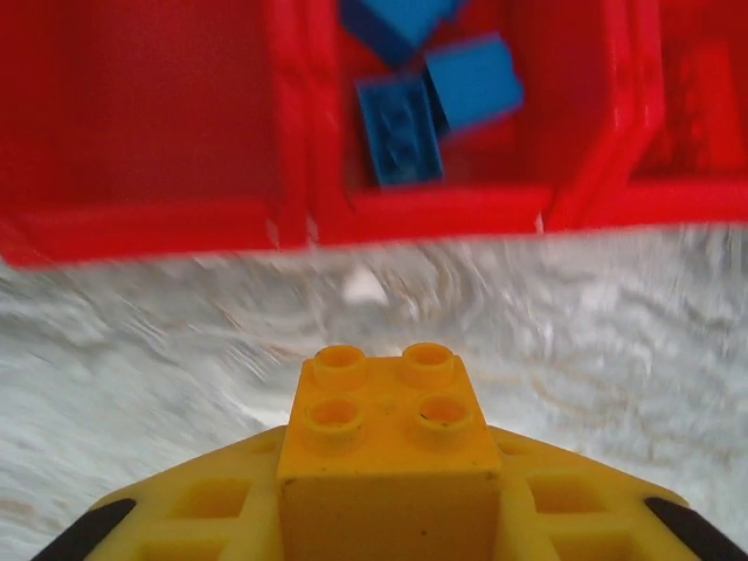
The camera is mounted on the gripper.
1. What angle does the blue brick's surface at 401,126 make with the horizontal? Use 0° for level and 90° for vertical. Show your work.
Normal (right, down, forward): (0.01, 0.02, -1.00)
Up: (0.16, 0.03, -0.99)
Result: 9°
